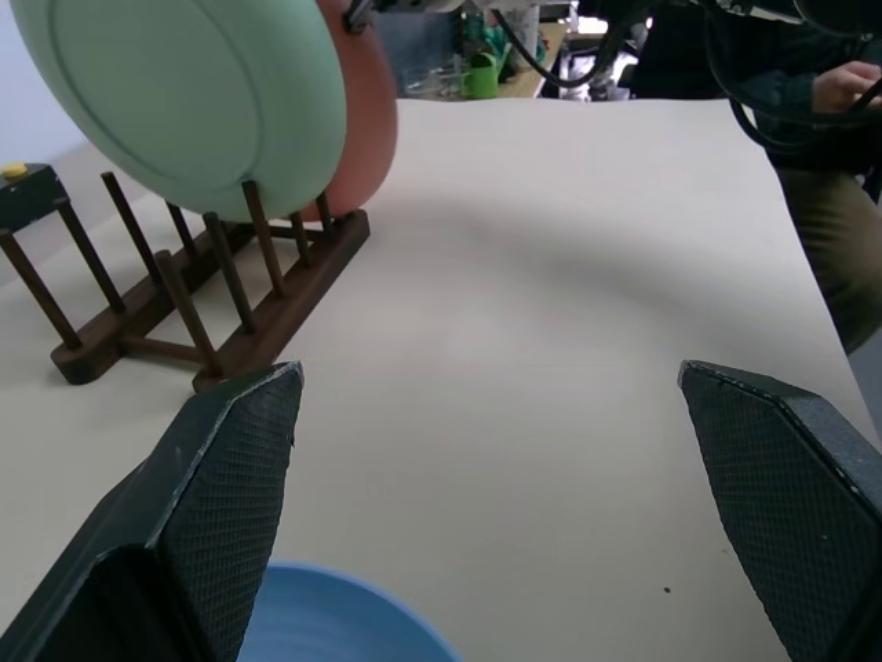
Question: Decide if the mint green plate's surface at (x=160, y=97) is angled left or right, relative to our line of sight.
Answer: left

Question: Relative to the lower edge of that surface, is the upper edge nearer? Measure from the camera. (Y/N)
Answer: Y

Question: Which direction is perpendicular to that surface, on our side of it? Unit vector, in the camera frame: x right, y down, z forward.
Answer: x=-0.30, y=0.65, z=-0.69

